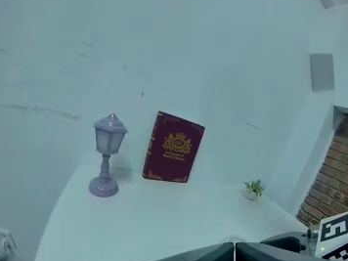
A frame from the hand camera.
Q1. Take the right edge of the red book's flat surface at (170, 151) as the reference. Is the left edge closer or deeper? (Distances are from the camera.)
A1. Closer

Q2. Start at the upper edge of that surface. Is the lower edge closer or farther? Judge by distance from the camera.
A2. Farther

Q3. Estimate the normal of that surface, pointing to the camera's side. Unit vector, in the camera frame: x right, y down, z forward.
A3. x=0.22, y=0.16, z=-0.96

